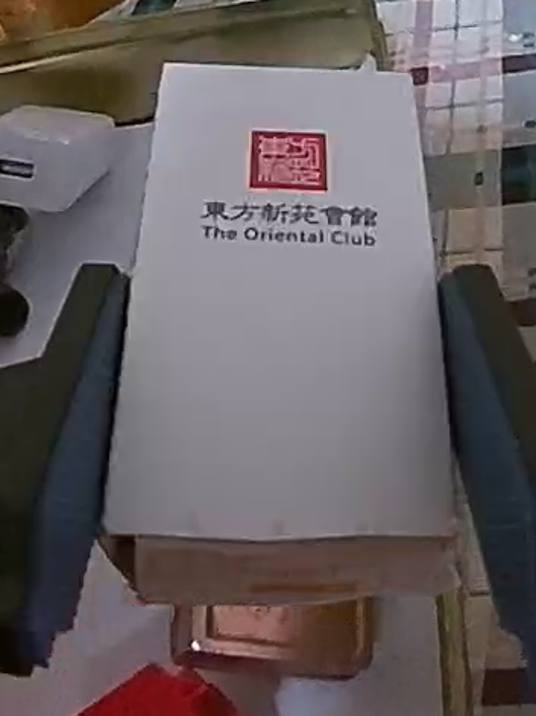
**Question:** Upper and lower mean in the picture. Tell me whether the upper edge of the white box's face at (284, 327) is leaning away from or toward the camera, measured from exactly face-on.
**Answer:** Away

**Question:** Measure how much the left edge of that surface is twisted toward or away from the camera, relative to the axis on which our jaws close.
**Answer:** 1° toward

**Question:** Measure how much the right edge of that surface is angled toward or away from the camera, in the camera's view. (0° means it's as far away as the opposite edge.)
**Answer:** 2° away

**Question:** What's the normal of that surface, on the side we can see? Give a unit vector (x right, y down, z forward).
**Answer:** [0.02, -0.47, -0.88]

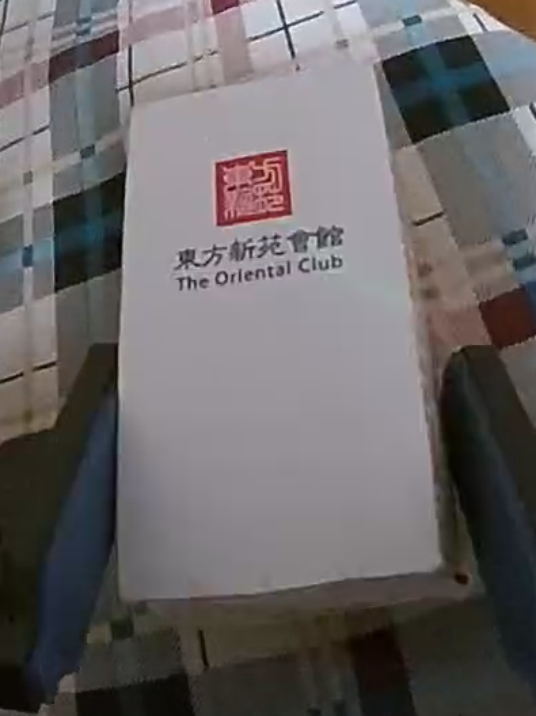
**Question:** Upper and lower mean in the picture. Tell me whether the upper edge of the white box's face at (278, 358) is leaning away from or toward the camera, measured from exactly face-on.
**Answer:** Away

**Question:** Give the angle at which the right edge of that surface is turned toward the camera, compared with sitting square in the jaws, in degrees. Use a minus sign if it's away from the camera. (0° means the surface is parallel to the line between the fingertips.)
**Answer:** 9

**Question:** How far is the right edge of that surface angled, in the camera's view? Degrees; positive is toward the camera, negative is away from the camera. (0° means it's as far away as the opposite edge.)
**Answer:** 9

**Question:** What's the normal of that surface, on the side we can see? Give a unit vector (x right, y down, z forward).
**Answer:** [-0.17, -0.29, -0.94]

